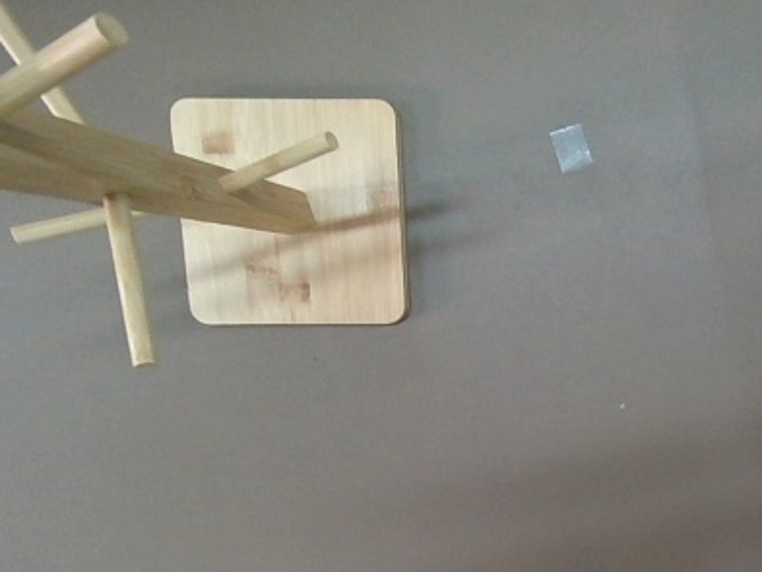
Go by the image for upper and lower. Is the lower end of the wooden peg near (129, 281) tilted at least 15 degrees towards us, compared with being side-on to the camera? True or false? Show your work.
Ends: lower (143, 364); upper (115, 194)
Axis, upper to lower (right, down, forward): (0.17, 0.91, -0.39)
Result: True

